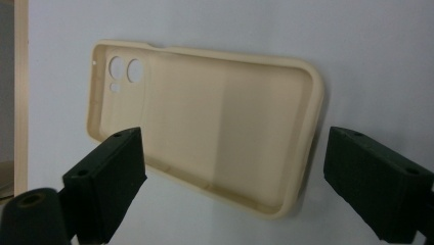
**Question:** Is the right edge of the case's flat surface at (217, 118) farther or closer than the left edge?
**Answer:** Closer

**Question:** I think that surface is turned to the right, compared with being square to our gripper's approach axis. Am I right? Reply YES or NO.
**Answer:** NO

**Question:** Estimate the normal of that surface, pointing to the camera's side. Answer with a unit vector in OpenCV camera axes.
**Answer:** (-0.47, 0.03, -0.88)

